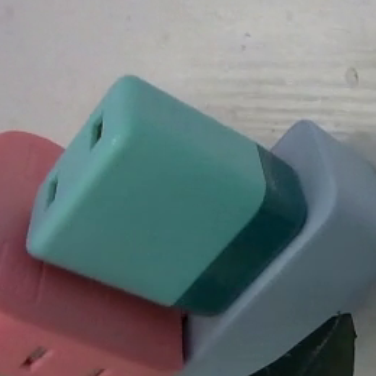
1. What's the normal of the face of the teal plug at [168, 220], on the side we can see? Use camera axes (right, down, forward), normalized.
(0.08, 0.56, -0.83)
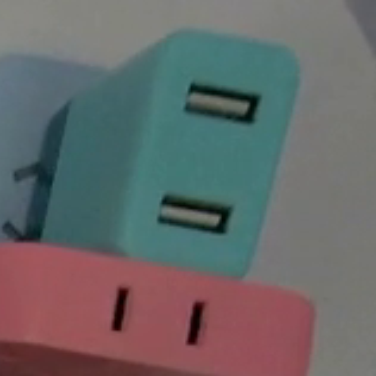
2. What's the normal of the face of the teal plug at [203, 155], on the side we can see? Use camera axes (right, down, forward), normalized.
(0.42, -0.18, -0.89)
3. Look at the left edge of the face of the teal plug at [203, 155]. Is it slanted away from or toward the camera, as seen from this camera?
toward the camera
